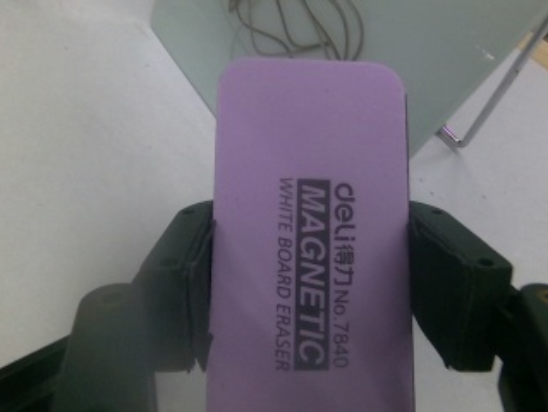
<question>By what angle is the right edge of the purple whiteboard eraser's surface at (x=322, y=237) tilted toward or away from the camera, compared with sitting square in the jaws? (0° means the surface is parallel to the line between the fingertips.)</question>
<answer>1 degree away</answer>
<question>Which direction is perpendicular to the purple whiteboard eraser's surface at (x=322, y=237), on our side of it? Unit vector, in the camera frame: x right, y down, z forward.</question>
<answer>(0.02, -0.11, -0.99)</answer>
